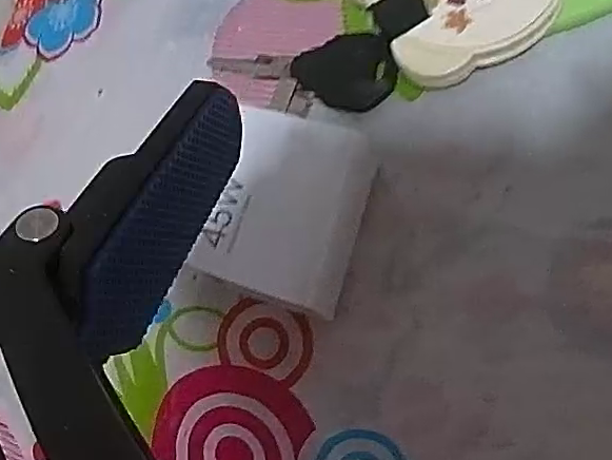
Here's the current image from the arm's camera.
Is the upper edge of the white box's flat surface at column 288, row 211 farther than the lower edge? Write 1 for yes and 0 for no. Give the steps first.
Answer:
Normal (right, down, forward): x=-0.27, y=-0.29, z=-0.92
Result: 1
